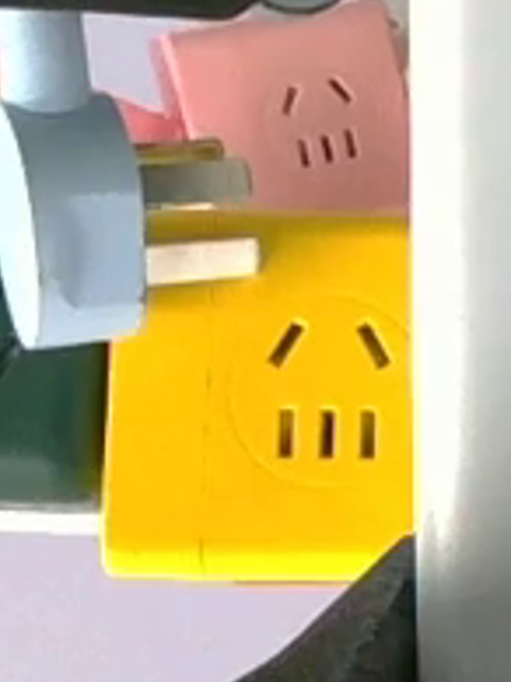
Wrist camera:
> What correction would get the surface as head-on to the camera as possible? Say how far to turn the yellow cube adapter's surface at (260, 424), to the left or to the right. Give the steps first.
Normal (right, down, forward): (-0.19, -0.14, -0.97)
Result: Turn it to the right by 11°
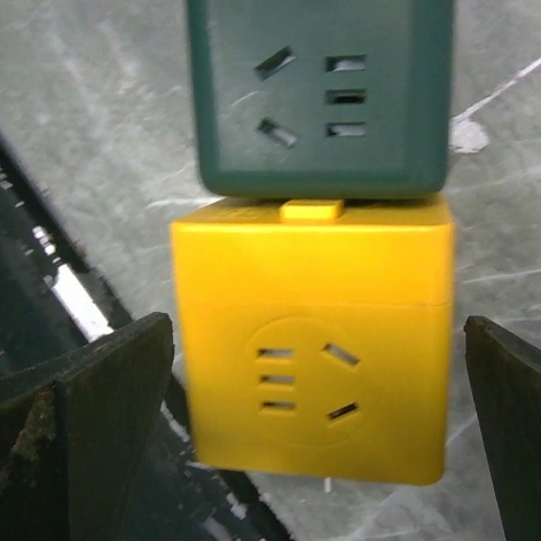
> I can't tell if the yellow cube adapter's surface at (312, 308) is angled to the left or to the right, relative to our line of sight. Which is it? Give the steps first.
Normal (right, down, forward): (-0.29, 0.25, -0.92)
Result: To the left
